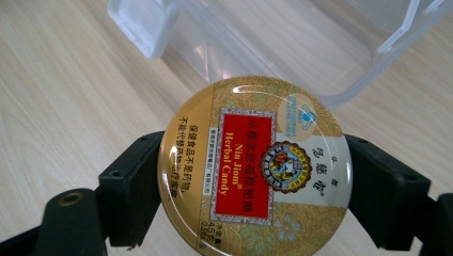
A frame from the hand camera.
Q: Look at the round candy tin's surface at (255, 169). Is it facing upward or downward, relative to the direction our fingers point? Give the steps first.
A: Normal (right, down, forward): x=-0.02, y=-0.26, z=-0.97
Fingers: x=-0.01, y=-0.31, z=0.95
Result: Upward
